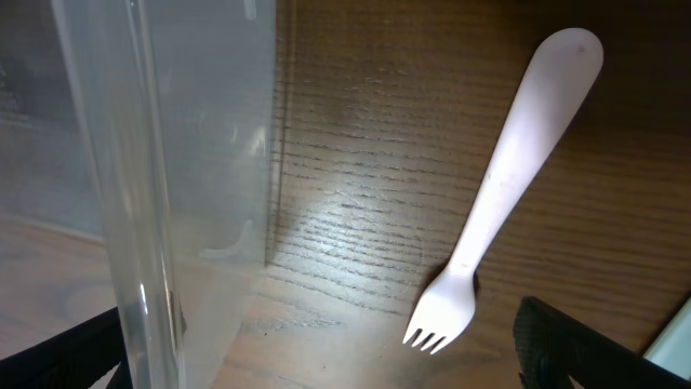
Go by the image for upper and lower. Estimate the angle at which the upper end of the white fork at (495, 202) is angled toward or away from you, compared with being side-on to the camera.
toward me by 22 degrees

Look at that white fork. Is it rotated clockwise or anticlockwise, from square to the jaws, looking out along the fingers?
clockwise

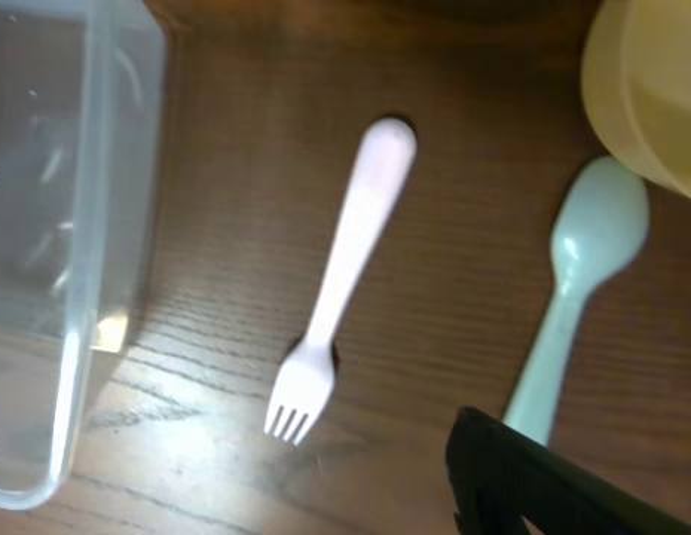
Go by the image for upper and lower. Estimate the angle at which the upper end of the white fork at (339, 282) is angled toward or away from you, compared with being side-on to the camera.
toward me by 12 degrees

